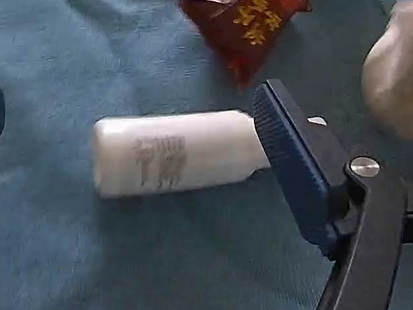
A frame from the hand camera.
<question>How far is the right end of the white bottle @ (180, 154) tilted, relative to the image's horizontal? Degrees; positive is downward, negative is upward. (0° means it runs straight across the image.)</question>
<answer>-6</answer>
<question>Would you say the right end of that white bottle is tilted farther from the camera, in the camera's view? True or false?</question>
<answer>True.</answer>
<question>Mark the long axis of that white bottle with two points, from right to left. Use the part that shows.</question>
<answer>(267, 143) and (92, 160)</answer>
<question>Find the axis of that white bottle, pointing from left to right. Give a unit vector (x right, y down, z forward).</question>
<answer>[0.93, -0.10, 0.35]</answer>
